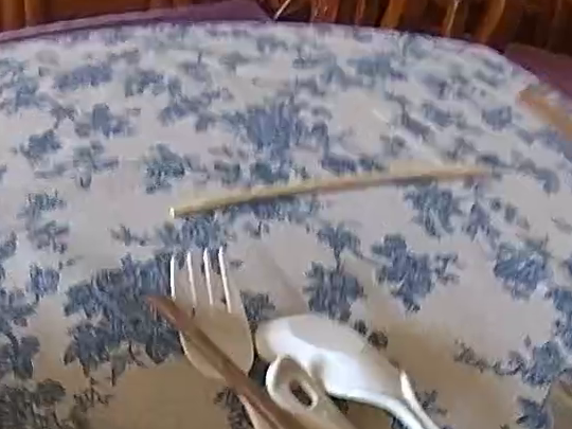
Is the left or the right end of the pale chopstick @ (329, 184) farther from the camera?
the right end
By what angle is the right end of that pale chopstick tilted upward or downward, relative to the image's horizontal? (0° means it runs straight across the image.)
7° upward
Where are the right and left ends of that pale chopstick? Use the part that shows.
(491, 170) and (170, 212)
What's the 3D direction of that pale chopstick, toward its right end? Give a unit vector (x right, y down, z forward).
(0.85, -0.16, 0.51)
